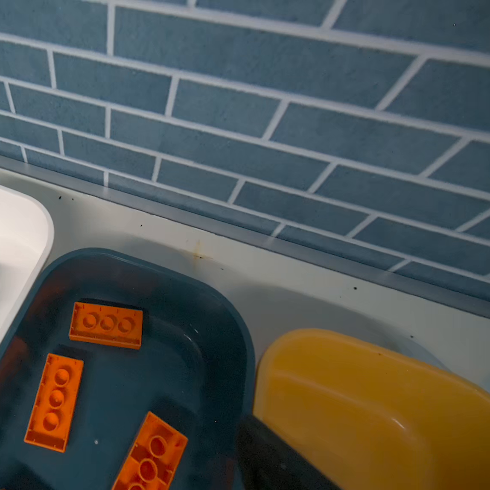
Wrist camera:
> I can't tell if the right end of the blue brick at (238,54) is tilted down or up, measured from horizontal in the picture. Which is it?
down
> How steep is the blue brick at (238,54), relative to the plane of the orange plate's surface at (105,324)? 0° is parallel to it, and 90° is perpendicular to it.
0 degrees
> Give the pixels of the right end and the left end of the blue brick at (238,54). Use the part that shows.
(393,87) and (113,29)
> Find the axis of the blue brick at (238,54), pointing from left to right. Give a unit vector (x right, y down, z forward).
(0.91, 0.33, 0.25)
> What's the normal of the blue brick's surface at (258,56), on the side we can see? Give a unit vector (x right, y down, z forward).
(-0.10, 0.76, -0.64)
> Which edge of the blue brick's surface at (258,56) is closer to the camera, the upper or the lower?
the upper edge
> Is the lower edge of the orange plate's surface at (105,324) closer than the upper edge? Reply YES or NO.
YES
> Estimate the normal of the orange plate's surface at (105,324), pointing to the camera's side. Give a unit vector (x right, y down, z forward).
(0.38, -0.45, -0.81)
